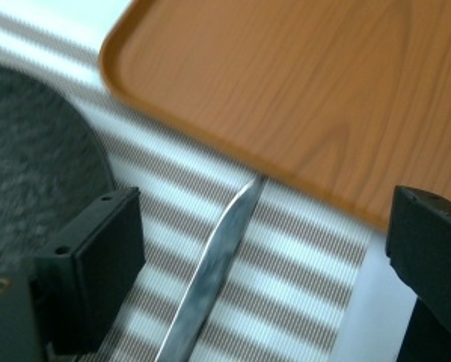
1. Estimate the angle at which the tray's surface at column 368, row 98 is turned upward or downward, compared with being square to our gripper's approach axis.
33° upward.
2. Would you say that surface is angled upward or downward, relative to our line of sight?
Upward.
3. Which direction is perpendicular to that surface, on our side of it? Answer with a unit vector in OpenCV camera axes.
[-0.09, -0.27, -0.96]
